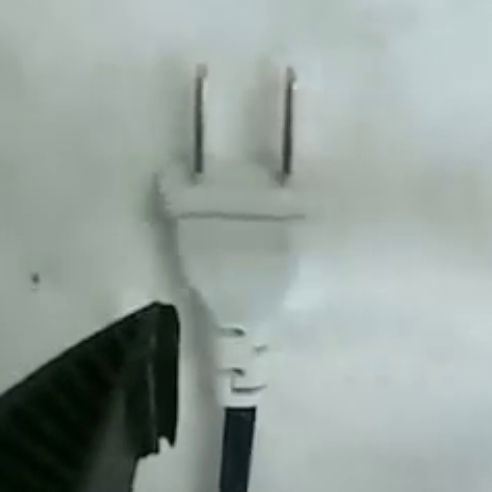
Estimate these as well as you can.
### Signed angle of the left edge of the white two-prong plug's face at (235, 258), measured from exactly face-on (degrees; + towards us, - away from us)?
-6

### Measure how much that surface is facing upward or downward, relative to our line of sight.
downward by 27°

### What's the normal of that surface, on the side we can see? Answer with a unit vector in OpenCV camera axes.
(-0.09, 0.45, -0.89)

